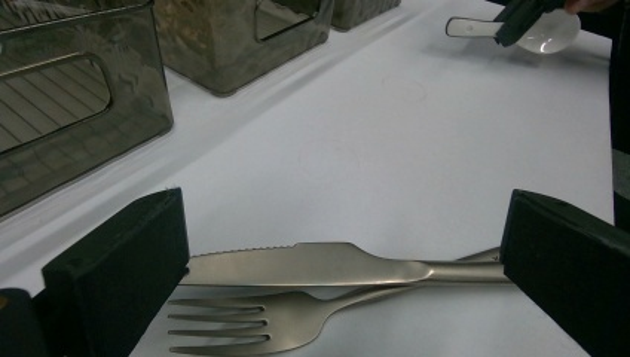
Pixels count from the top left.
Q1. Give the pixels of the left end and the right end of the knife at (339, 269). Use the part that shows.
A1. (182, 265) and (507, 272)

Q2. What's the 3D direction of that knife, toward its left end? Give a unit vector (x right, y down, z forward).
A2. x=-0.97, y=-0.09, z=-0.22

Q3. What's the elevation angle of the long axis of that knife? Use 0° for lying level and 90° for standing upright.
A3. 5 degrees

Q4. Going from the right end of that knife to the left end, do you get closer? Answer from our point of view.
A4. yes

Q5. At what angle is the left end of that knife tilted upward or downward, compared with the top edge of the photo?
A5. 1 degree upward

